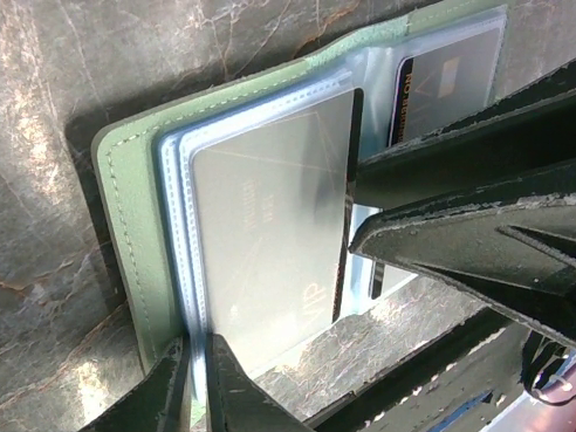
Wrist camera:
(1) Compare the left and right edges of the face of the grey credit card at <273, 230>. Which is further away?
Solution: the right edge
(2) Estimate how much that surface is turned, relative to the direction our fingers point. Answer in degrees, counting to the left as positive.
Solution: -35
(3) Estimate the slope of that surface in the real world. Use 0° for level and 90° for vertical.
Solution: 1°
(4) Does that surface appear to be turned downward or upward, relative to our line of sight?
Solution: downward
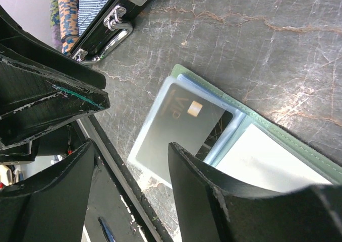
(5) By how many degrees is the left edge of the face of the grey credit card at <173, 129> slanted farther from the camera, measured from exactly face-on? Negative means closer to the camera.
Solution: 18
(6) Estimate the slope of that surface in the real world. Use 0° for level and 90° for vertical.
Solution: 26°
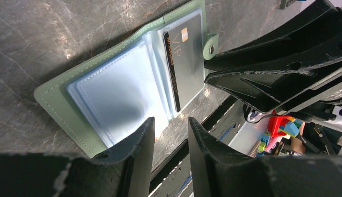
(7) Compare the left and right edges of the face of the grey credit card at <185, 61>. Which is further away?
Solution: the right edge
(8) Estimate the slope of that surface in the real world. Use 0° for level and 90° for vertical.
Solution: 4°
